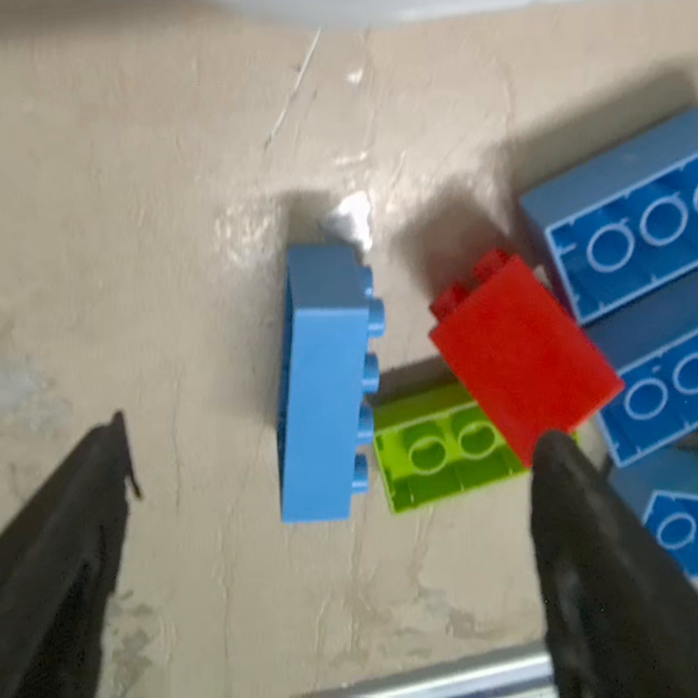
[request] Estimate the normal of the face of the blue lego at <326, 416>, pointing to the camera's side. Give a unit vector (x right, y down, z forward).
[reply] (0.12, 0.59, -0.80)
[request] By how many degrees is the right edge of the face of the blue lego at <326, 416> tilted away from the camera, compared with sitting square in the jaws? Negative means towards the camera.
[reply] 5
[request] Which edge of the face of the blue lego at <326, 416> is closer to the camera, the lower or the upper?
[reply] Upper
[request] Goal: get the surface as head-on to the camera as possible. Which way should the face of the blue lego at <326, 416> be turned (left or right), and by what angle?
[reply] Turn it left by 7 deg
